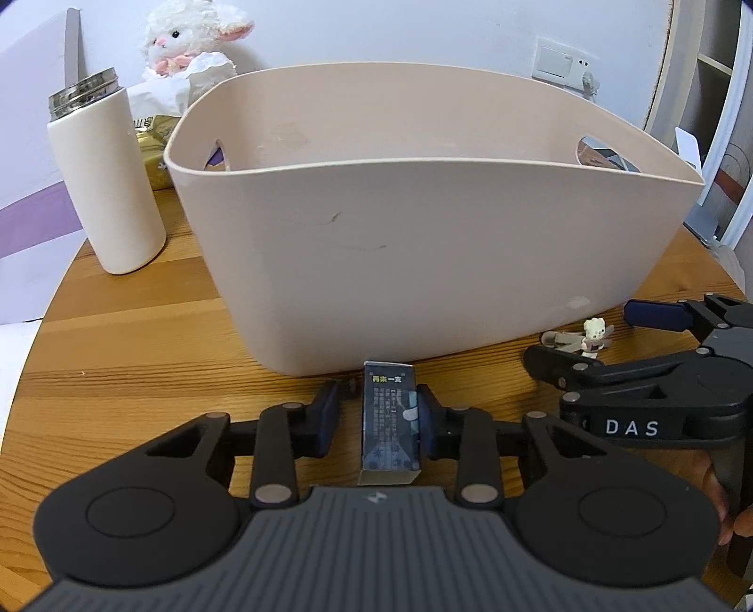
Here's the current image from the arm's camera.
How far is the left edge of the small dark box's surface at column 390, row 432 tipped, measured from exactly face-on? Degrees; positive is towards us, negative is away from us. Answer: 9
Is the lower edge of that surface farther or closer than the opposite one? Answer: Closer
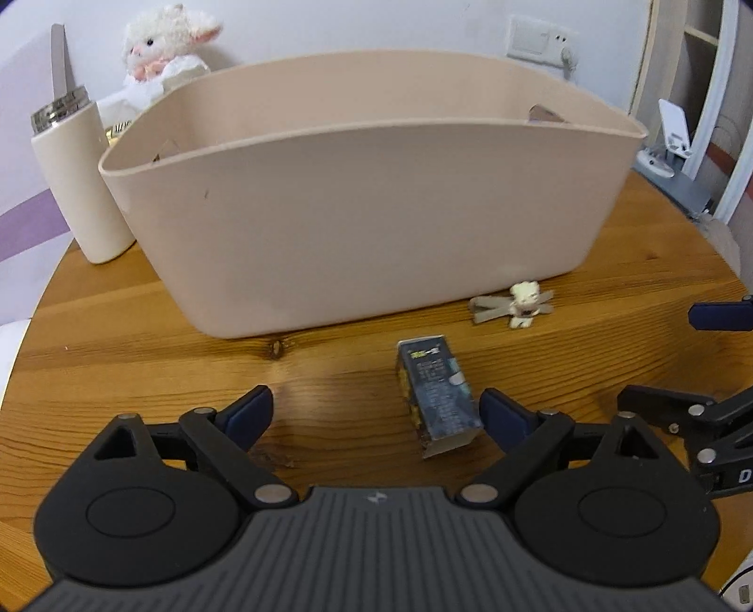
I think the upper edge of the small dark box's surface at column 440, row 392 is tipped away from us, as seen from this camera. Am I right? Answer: Yes
